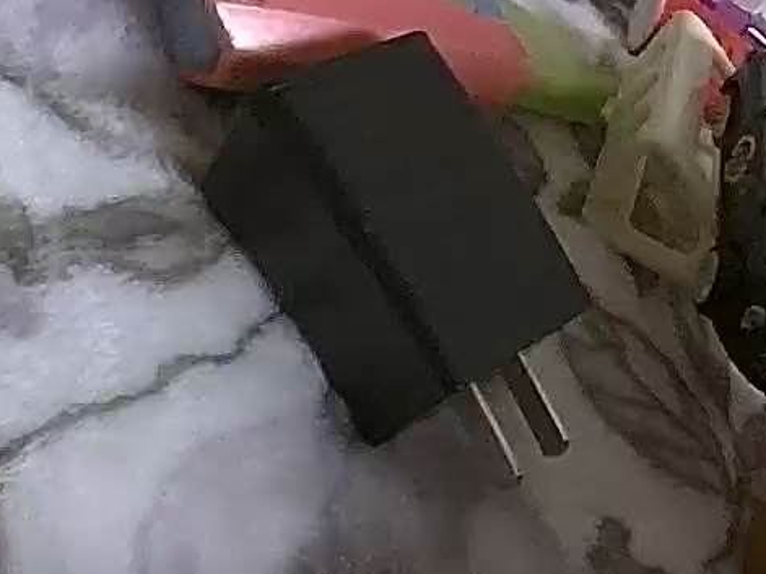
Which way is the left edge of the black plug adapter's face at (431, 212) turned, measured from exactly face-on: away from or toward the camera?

toward

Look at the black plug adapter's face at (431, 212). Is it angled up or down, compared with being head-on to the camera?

up

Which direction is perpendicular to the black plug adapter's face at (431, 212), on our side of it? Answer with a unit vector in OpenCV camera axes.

(0.50, -0.39, -0.78)

